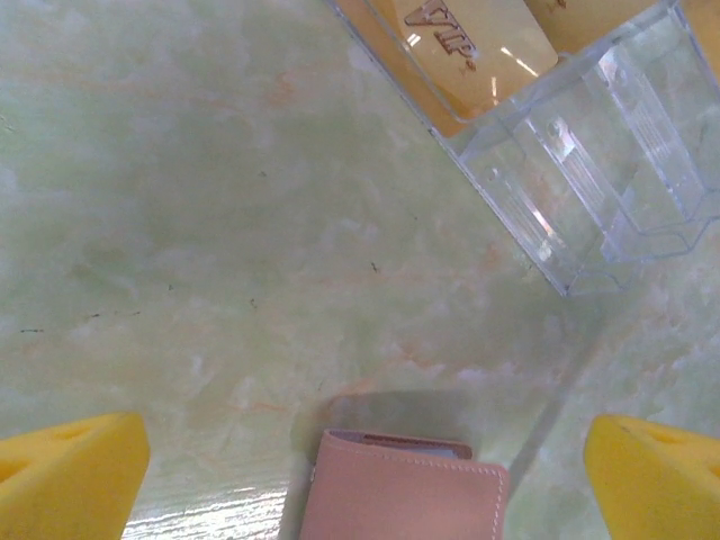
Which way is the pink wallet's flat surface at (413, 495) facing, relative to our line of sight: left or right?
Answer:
right
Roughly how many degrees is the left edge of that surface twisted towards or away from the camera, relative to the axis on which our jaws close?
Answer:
11 degrees towards the camera
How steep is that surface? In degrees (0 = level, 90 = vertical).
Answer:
17 degrees
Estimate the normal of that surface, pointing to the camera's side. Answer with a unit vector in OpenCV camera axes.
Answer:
x=0.17, y=-0.05, z=-0.98
